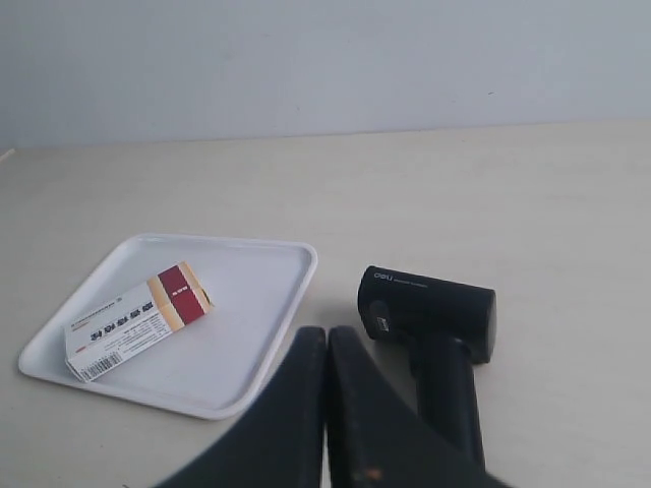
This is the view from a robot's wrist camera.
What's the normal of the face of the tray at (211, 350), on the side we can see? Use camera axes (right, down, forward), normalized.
(-0.26, -0.73, -0.63)
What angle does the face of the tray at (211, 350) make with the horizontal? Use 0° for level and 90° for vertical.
1 deg
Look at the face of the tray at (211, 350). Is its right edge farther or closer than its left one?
Closer
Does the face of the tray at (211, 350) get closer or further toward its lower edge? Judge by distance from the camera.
Closer
